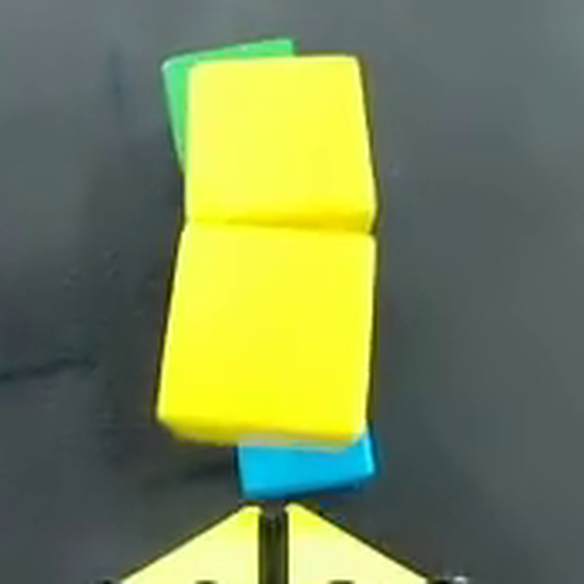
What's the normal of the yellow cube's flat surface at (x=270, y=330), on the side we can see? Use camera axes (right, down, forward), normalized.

x=0.02, y=-0.31, z=-0.95

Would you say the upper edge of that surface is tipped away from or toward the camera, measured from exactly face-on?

away

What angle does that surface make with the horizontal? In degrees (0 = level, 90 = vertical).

0°

